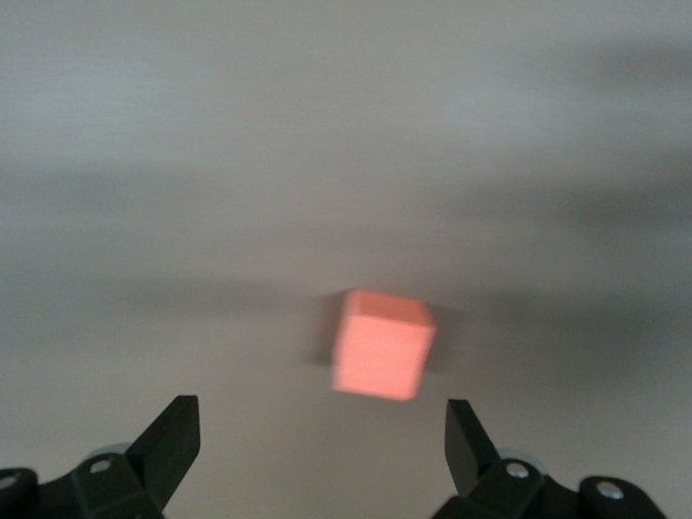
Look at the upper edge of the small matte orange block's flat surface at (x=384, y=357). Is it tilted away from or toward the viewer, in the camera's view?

toward

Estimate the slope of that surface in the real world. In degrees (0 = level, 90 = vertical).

1°

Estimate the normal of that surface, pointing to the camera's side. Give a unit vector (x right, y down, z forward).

x=0.00, y=0.23, z=-0.97

